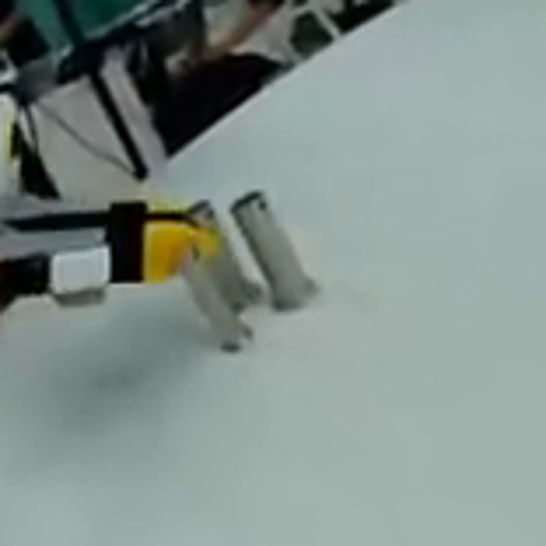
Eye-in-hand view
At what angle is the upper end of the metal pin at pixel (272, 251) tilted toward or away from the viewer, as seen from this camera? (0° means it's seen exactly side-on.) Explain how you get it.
Ends: upper (244, 197); lower (300, 304)
Axis, lower to upper (right, down, forward): x=-0.45, y=-0.80, z=-0.40
Result: Toward the viewer by 22°

